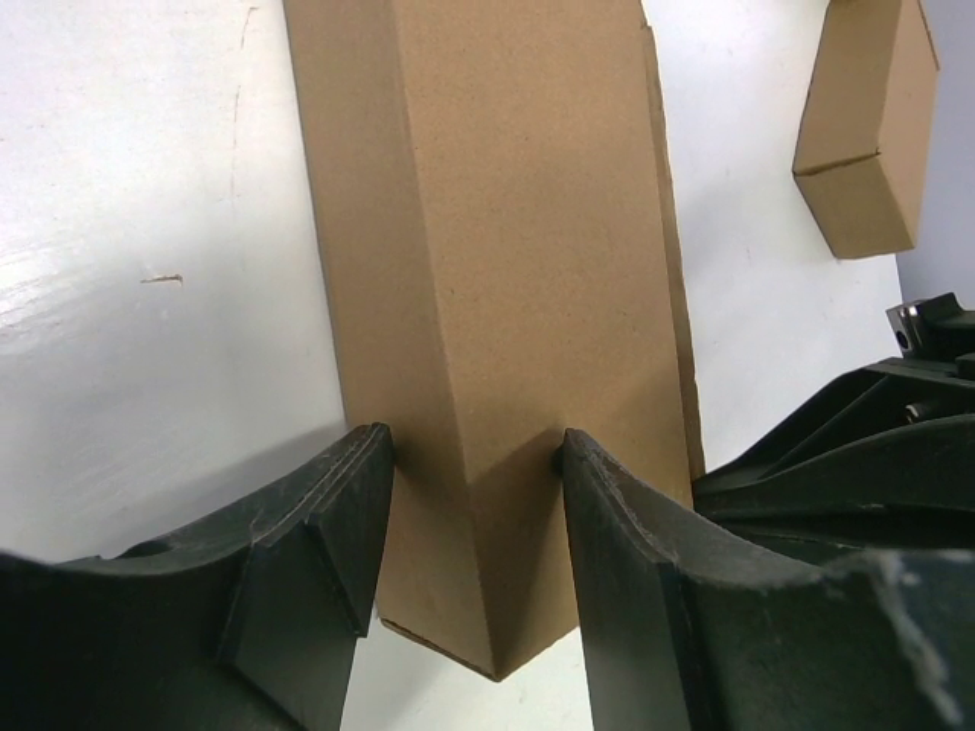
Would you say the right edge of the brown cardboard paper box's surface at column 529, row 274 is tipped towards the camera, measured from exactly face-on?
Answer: No
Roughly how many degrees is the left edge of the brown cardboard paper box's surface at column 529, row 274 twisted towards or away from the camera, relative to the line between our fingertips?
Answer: Towards the camera by 42°
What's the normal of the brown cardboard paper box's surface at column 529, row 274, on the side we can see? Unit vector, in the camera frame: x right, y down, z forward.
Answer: [0.65, 0.00, -0.76]
